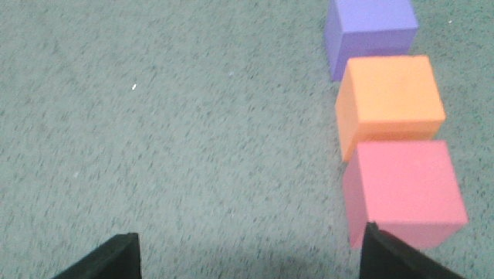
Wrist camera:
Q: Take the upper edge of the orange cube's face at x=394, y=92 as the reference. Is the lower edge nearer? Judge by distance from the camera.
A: Yes
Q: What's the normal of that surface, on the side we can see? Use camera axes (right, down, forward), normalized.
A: [-0.05, -0.53, -0.84]
